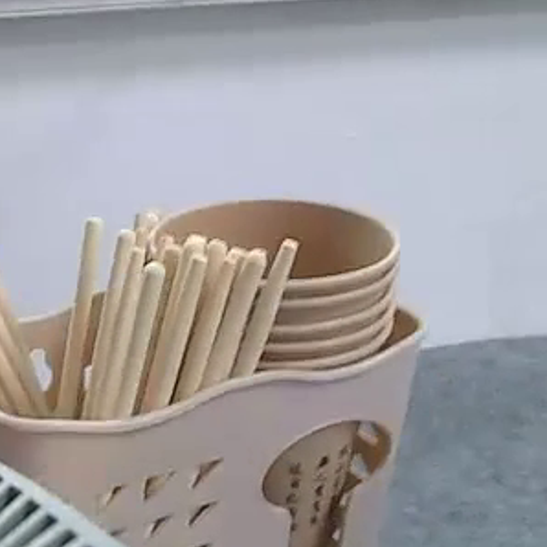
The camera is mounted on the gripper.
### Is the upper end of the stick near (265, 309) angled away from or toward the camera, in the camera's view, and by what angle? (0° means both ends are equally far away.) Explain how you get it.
Ends: upper (291, 239); lower (240, 378)
Axis, lower to upper (right, down, forward): [0.30, -0.91, -0.28]
Result: 19° toward the camera.

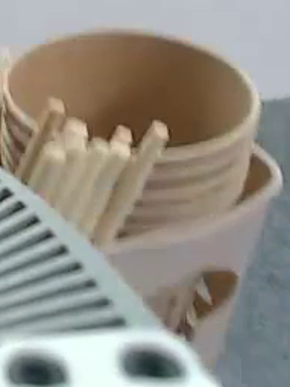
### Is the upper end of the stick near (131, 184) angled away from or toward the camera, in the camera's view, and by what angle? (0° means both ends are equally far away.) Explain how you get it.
Ends: upper (163, 124); lower (99, 243)
Axis, lower to upper (right, down, forward): [0.43, -0.79, -0.43]
Result: 25° toward the camera.

